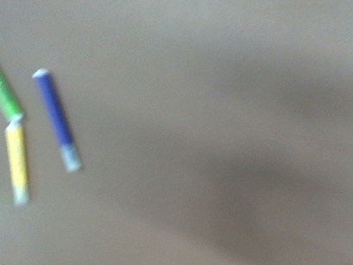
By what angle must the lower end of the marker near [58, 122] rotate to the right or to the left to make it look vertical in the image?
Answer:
Turn it left by 19°
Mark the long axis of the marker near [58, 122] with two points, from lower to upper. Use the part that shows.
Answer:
[75, 170] and [40, 69]
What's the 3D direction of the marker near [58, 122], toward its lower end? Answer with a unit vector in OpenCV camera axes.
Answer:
[0.19, 0.98, 0.10]
